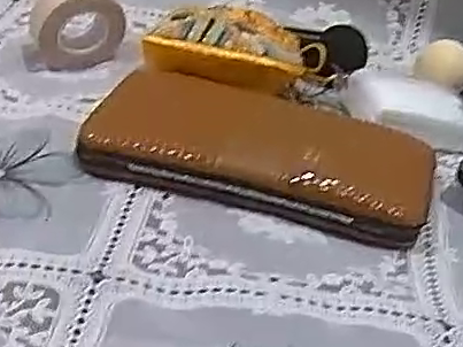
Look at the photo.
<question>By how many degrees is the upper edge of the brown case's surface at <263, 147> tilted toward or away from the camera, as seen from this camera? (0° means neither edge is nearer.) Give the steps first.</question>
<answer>Normal (right, down, forward): x=0.16, y=-0.83, z=-0.54
Result: 59 degrees away</answer>
